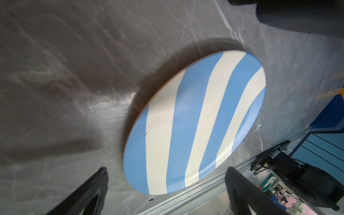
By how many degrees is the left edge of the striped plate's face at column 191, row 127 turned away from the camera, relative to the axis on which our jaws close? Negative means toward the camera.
-26
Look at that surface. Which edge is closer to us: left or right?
the left edge
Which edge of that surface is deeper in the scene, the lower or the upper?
the lower edge
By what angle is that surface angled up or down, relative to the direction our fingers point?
down by 8°
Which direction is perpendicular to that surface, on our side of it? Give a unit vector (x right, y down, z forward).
(0.46, 0.52, -0.72)
